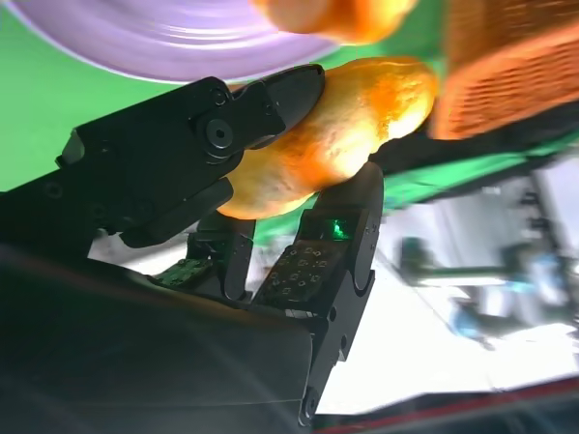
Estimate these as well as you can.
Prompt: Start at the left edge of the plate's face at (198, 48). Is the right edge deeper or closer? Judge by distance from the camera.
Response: deeper

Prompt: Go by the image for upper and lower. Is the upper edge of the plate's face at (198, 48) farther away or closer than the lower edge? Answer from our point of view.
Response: closer

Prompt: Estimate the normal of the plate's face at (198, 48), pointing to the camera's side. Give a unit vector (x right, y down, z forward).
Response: (0.31, 0.94, -0.12)

